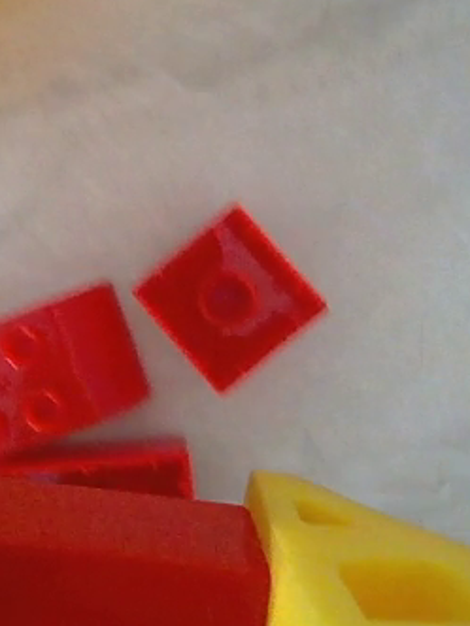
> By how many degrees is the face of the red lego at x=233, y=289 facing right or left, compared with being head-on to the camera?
0°
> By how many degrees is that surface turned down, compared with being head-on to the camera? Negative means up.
4
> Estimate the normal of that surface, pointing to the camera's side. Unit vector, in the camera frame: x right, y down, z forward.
(0.00, 0.09, -1.00)
